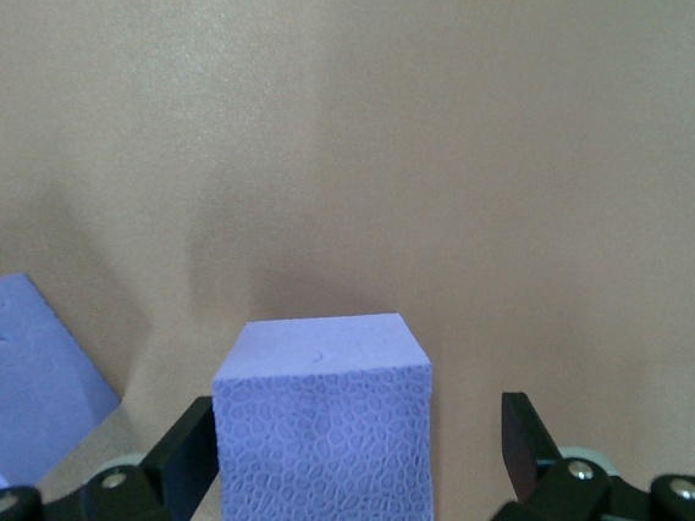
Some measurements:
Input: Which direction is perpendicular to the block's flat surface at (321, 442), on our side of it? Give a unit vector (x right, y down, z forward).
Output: x=0.02, y=0.10, z=-1.00
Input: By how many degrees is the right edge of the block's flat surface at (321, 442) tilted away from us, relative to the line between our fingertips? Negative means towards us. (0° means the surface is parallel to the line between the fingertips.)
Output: 6
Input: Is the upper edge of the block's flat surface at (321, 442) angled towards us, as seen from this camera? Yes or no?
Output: Yes
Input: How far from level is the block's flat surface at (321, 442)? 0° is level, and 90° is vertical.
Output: 3 deg
